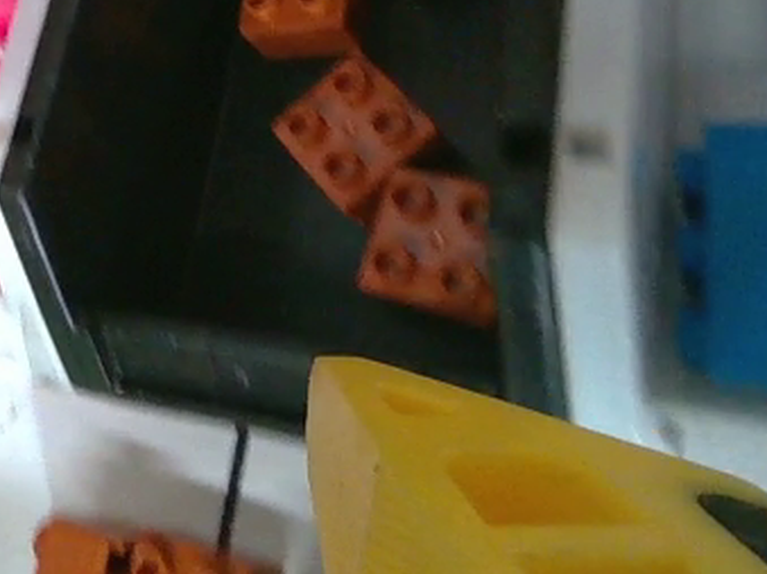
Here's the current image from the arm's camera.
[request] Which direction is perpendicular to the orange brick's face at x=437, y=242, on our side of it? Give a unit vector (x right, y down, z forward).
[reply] x=-0.36, y=-0.23, z=-0.90
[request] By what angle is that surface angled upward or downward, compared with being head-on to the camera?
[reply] 16 degrees up.
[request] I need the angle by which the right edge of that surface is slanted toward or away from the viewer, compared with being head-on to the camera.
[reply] 19 degrees toward.
